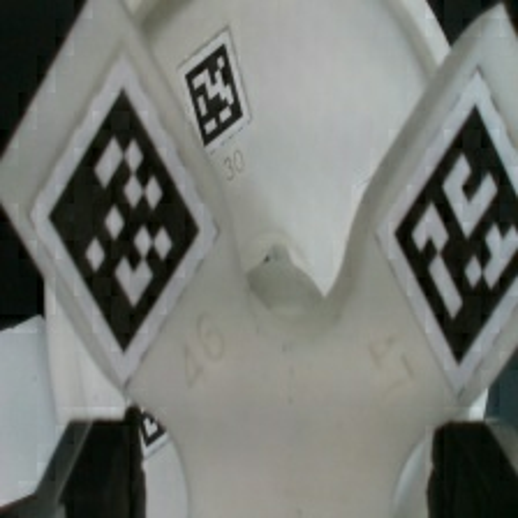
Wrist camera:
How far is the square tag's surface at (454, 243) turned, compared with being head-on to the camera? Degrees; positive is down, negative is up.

11

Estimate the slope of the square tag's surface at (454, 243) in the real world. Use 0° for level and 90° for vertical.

3°

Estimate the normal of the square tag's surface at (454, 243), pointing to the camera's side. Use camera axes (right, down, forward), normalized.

(-0.05, 0.19, -0.98)

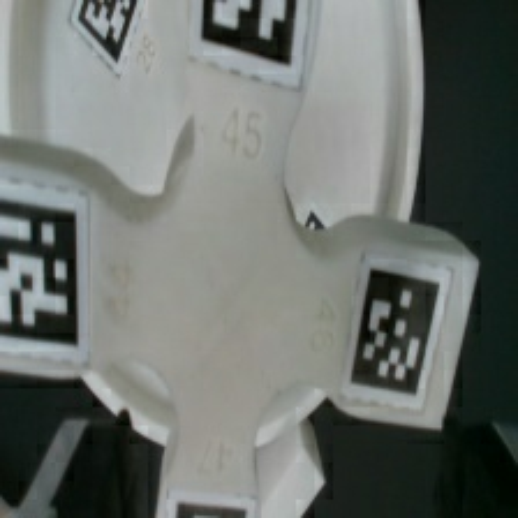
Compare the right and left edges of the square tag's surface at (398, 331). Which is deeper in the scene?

the right edge

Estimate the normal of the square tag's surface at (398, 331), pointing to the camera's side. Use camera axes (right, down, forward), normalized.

(0.10, 0.35, -0.93)

